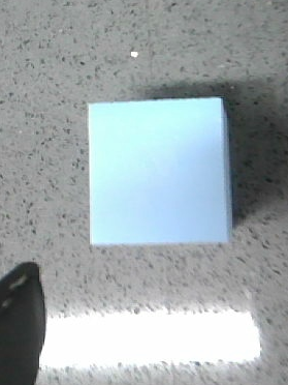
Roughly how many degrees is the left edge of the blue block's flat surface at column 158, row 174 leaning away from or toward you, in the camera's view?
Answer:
10° away from me.
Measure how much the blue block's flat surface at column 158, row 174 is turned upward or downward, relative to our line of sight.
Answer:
4° upward.
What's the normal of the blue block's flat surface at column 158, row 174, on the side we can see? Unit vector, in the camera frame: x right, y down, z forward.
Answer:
(-0.21, -0.04, -0.98)
